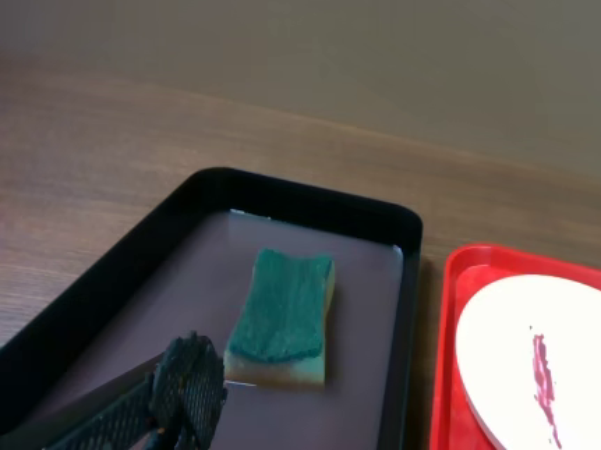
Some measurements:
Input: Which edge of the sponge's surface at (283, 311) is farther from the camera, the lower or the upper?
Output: upper
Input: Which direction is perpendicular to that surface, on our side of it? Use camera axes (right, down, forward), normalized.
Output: [0.01, -0.79, -0.61]
